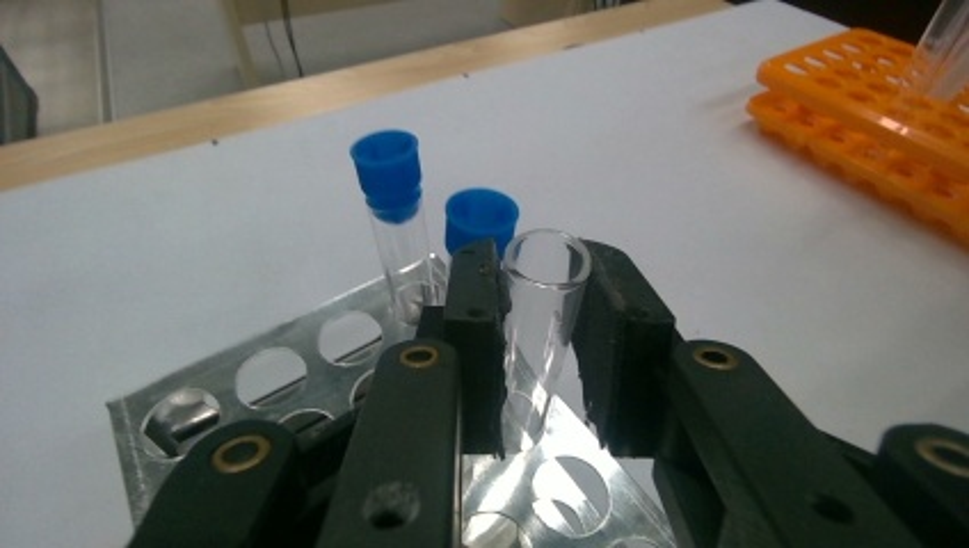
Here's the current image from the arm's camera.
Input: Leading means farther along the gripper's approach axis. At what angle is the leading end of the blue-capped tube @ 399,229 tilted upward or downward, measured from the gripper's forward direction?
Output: down by 59°
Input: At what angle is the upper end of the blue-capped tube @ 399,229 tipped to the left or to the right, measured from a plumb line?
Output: left by 3°
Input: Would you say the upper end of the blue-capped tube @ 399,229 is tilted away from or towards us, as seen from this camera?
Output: towards
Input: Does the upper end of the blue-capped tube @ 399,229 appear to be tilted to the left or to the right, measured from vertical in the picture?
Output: left
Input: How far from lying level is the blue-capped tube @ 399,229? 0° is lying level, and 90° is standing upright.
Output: 87°
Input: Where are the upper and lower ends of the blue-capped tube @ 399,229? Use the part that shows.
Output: 380,131 and 418,322
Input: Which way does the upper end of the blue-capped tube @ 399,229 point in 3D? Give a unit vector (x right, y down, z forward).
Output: [-0.02, -0.67, -0.74]
